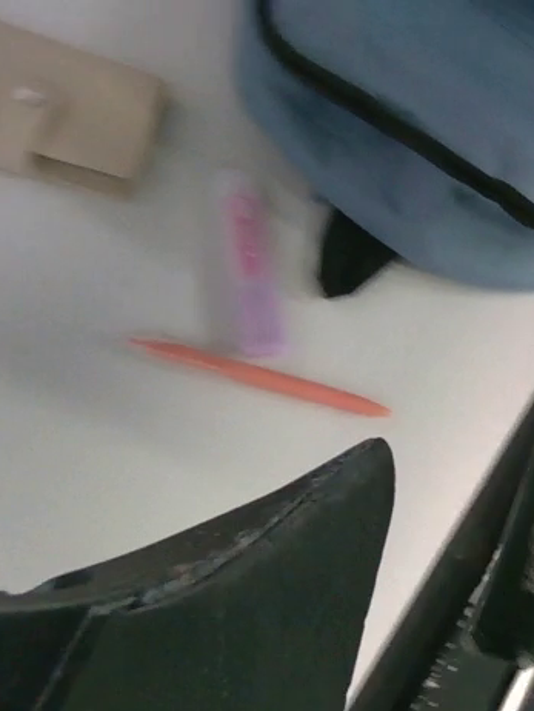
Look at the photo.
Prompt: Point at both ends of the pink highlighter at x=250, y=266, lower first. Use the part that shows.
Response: x=260, y=356 and x=239, y=171

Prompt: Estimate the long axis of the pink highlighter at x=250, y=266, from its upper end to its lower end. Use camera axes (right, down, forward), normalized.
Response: (0.10, 0.93, -0.36)

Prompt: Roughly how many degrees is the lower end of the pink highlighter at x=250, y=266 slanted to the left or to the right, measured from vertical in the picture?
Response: Right by 6°

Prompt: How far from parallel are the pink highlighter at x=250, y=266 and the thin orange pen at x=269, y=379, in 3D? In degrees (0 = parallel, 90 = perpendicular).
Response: 66°

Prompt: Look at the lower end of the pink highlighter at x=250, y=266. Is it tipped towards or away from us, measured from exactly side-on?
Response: Towards

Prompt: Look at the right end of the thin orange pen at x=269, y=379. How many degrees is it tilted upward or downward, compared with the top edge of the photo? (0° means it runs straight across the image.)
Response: Down by 16°

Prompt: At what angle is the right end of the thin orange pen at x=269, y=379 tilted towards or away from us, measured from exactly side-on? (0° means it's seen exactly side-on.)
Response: Towards by 4°

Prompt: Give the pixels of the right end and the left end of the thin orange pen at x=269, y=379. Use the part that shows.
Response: x=389, y=414 and x=129, y=339

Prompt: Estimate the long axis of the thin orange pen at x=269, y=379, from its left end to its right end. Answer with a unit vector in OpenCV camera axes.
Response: (0.95, 0.31, -0.08)

